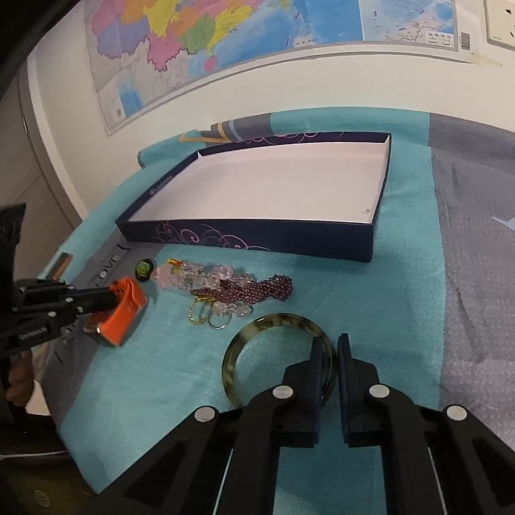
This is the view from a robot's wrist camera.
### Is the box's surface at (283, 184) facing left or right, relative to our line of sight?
left

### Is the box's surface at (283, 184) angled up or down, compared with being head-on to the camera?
up

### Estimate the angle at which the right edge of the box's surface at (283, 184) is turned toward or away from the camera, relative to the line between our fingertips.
toward the camera by 6°

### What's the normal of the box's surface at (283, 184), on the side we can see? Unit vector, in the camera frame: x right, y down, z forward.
x=-0.31, y=-0.68, z=-0.66

